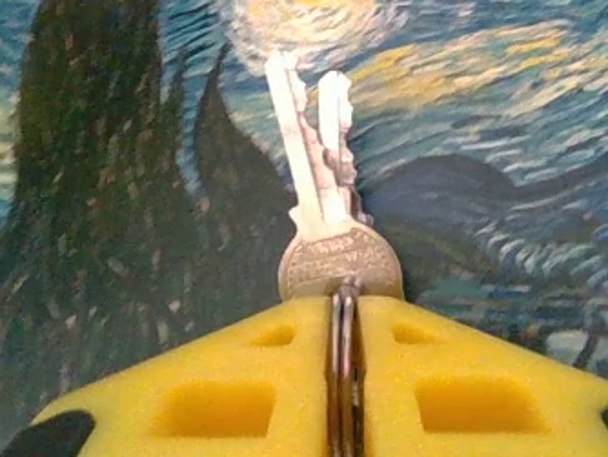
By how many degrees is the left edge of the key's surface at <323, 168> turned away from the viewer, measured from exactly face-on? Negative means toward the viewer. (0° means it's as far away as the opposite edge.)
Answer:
7
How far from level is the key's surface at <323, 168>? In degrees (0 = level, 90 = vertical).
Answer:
7°
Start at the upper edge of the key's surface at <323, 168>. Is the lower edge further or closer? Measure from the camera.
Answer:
closer
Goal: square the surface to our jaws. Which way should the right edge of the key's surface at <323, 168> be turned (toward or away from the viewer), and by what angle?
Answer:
turn it away from the viewer by 5°
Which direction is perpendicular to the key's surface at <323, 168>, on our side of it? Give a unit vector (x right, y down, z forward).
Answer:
(-0.14, -0.25, -0.96)
